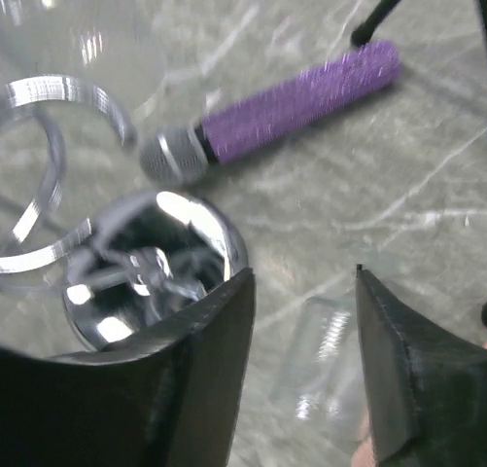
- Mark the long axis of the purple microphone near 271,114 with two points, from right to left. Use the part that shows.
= 398,55 and 145,173
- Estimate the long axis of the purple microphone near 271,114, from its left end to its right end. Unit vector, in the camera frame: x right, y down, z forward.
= [0.88, -0.47, 0.01]
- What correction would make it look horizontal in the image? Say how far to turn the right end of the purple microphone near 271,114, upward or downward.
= turn it 25 degrees down
